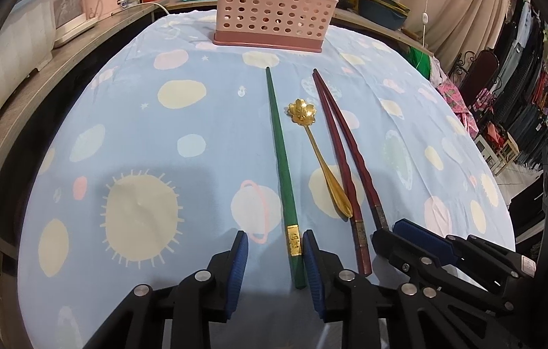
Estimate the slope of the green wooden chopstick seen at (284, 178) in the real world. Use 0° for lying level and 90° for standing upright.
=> 1 degree
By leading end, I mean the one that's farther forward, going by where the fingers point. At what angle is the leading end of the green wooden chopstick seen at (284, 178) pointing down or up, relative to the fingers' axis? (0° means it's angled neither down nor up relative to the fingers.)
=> 43 degrees up
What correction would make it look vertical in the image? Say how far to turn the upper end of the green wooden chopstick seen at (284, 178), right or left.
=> turn it 8 degrees right
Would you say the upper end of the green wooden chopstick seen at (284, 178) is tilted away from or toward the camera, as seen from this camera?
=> away from the camera
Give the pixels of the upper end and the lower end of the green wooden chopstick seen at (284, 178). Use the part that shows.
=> (267, 67) and (299, 289)
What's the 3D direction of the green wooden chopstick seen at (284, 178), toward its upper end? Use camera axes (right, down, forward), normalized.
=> (-0.10, -0.83, 0.55)
